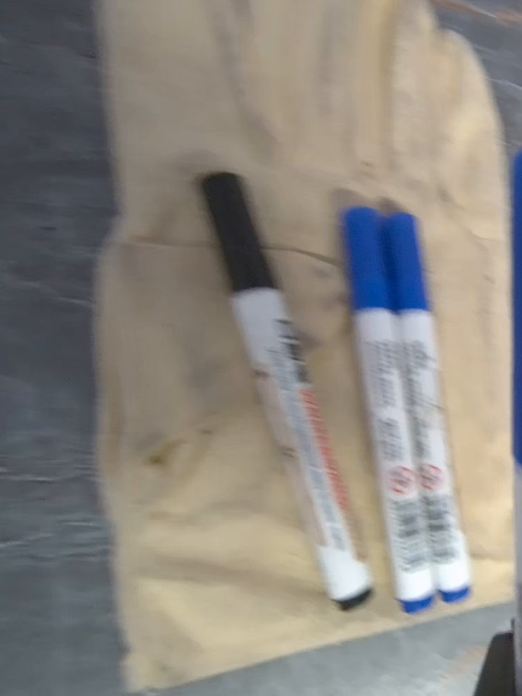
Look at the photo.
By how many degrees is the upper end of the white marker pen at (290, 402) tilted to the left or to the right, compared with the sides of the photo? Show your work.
Ends: upper (217, 173); lower (355, 606)
Result: 18 degrees left
